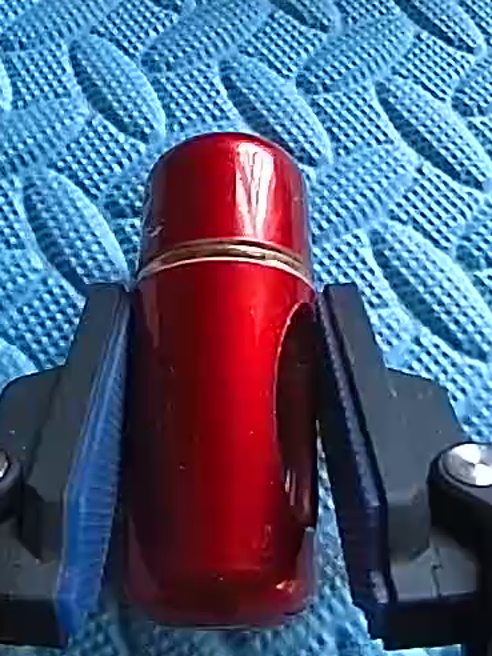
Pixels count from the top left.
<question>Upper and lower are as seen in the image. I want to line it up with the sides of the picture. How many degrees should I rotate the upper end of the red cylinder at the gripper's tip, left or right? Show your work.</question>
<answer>Ends: upper [223, 134]; lower [216, 627]
Result: Turn it 1° left</answer>
